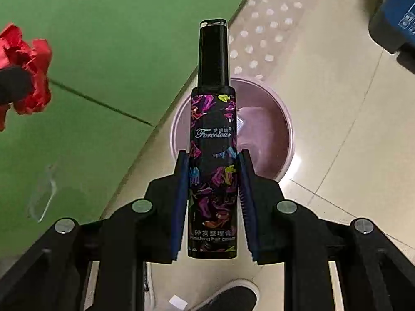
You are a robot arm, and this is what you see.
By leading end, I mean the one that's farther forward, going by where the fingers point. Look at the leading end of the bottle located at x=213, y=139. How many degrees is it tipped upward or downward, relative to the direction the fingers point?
upward by 50 degrees
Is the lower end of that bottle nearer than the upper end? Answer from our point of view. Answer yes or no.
yes
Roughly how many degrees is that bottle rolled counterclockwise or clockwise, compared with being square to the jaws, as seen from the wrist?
counterclockwise by 1 degree
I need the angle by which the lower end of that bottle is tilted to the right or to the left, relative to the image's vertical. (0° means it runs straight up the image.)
to the right by 1 degree
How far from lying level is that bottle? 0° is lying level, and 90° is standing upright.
9 degrees
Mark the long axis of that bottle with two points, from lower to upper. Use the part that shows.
x=215, y=258 and x=211, y=19
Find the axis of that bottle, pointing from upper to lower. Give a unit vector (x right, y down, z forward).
(0.01, 0.98, -0.20)
